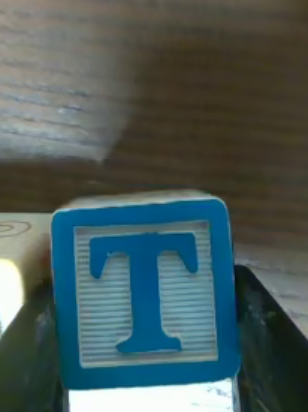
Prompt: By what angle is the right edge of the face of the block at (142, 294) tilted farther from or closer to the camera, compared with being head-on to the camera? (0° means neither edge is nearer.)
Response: 0 deg

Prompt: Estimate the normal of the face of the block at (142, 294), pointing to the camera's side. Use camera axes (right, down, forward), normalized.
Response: x=0.03, y=-0.02, z=-1.00

